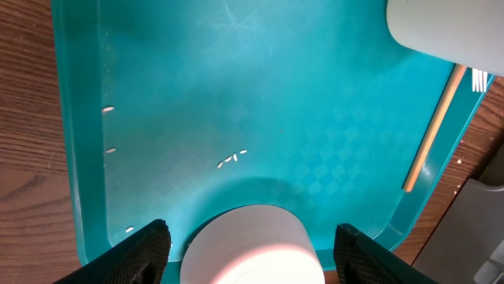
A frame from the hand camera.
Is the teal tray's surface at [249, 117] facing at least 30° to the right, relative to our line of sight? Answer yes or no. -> no
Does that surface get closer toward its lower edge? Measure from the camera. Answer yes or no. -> no
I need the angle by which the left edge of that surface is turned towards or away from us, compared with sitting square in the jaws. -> towards by 15°
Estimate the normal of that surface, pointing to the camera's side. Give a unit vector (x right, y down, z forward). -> x=0.26, y=0.42, z=-0.87
